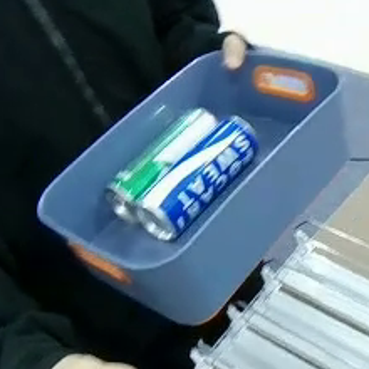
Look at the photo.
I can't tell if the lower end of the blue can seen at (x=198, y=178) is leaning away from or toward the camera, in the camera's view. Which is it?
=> Toward the camera
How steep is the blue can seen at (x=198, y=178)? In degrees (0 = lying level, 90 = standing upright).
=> 0°
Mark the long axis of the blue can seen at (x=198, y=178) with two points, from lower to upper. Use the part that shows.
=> (x=148, y=232) and (x=250, y=126)
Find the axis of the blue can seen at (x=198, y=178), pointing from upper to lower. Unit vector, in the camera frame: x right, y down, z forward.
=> [-0.64, 0.66, -0.40]
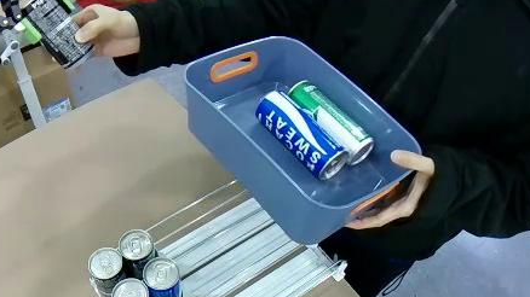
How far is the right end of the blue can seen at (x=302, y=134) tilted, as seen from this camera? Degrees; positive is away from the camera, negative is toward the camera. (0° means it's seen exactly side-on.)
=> -22
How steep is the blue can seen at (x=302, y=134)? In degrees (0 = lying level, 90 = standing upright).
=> 5°
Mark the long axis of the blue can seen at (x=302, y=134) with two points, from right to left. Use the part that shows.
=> (x=339, y=171) and (x=264, y=98)
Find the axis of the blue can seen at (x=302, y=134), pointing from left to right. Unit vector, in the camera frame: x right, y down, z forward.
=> [0.64, 0.66, -0.40]
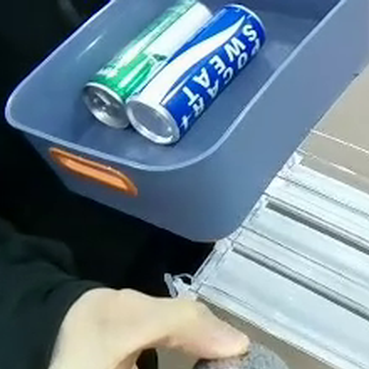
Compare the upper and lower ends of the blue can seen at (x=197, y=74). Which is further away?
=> The upper end
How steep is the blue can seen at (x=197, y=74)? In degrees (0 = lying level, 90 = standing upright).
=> 2°
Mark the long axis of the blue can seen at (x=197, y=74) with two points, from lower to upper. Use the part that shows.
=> (x=140, y=133) and (x=257, y=17)
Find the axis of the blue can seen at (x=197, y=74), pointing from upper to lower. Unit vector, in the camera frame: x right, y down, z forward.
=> [-0.57, 0.71, -0.42]
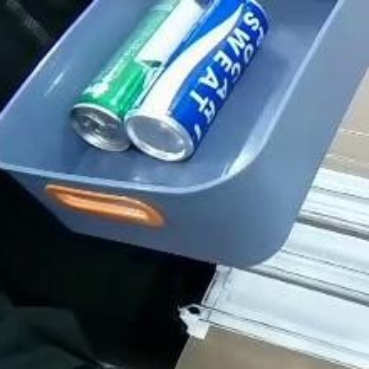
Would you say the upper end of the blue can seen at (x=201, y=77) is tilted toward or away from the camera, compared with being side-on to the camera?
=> Away from the camera
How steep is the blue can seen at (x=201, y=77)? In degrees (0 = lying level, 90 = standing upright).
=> 2°
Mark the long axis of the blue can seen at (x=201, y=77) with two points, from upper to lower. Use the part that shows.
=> (x=257, y=2) and (x=148, y=154)
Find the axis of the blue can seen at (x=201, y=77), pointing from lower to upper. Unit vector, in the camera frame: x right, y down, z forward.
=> [0.45, -0.78, 0.44]
